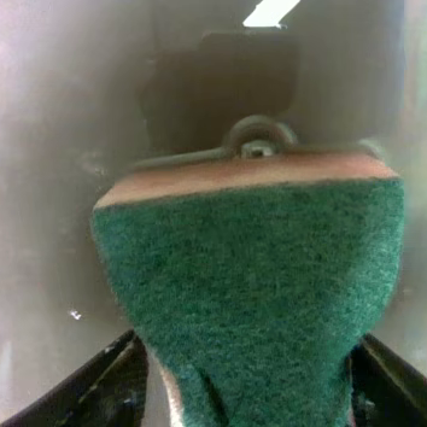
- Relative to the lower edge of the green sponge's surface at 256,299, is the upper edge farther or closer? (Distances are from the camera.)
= closer
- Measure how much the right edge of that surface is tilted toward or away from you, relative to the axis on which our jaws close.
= 2° away
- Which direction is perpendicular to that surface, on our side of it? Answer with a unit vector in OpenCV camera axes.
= x=-0.06, y=0.29, z=-0.96
